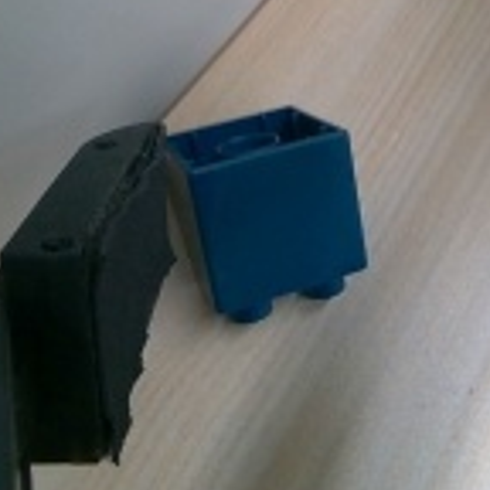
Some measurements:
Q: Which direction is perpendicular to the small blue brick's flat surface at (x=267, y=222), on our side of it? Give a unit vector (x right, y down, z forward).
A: x=0.19, y=0.35, z=-0.92
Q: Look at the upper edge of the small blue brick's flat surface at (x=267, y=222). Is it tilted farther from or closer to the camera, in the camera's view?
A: Closer
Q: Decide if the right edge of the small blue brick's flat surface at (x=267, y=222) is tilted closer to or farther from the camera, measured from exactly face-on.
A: Farther
